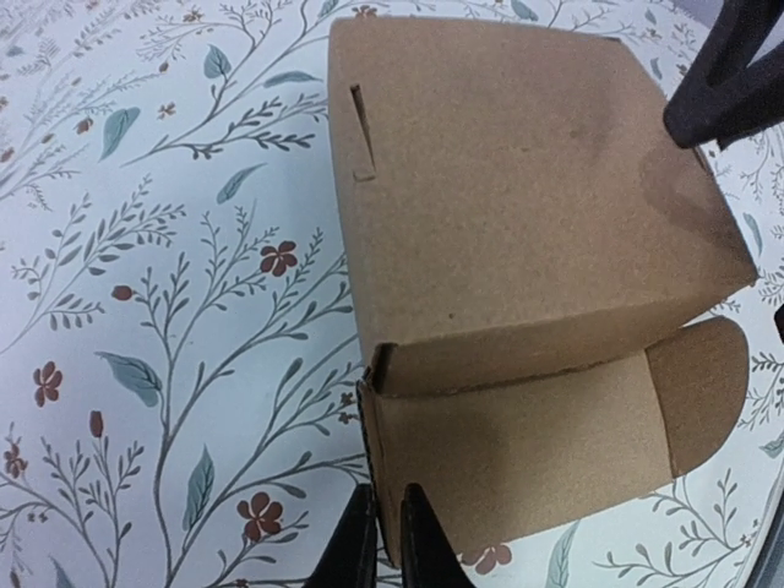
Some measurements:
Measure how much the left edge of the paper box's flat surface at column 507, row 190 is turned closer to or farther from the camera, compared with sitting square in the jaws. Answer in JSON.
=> {"direction": "closer", "degrees": 4}
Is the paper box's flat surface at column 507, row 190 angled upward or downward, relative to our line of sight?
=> Up.
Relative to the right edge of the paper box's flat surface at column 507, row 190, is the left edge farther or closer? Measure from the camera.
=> Closer.
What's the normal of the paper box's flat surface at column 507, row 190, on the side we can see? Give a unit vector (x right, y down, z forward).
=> x=0.08, y=-0.36, z=-0.93
